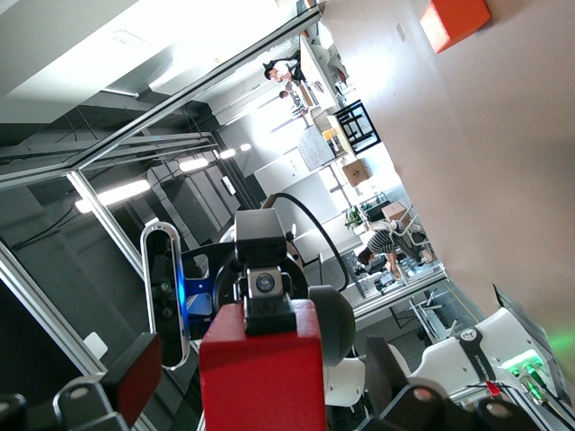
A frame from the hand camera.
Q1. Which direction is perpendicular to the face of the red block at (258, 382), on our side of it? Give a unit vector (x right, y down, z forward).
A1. [-0.02, 0.04, -1.00]

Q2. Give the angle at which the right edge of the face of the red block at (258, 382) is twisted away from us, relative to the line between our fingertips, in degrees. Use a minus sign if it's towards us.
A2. -1

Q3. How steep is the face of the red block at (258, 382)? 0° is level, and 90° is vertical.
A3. 83 degrees.

